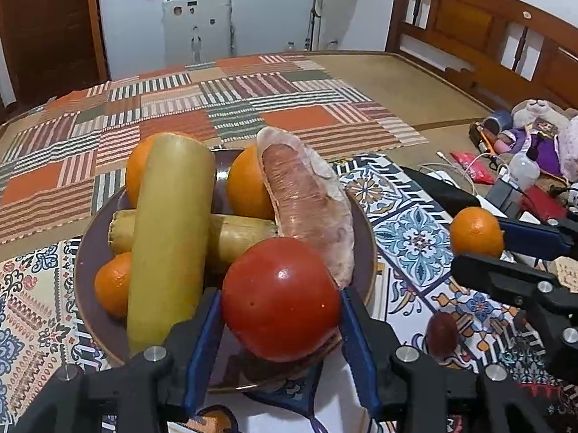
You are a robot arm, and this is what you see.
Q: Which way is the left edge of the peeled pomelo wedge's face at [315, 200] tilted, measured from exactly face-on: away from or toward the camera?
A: toward
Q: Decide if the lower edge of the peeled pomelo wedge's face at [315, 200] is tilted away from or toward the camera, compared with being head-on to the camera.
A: toward
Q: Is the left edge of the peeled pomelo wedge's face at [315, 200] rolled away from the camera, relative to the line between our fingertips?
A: no
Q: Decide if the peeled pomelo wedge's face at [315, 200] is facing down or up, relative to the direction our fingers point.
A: up
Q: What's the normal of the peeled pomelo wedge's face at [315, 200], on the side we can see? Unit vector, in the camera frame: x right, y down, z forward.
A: x=0.19, y=-0.14, z=-0.97
